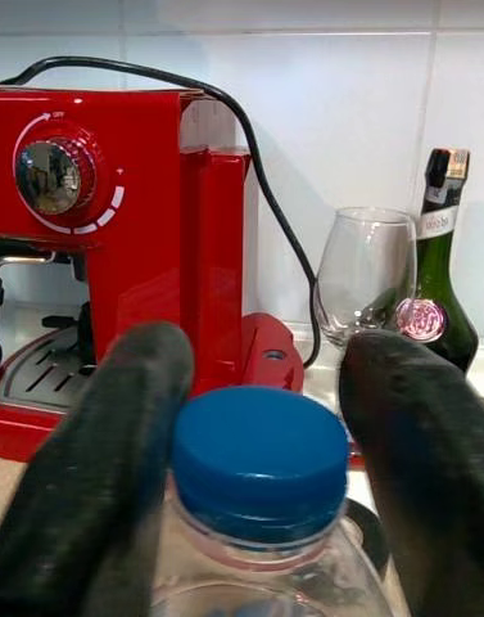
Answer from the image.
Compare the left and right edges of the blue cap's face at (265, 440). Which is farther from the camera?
right
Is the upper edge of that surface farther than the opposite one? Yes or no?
yes
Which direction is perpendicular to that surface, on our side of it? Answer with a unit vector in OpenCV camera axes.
[0.09, -0.92, -0.39]
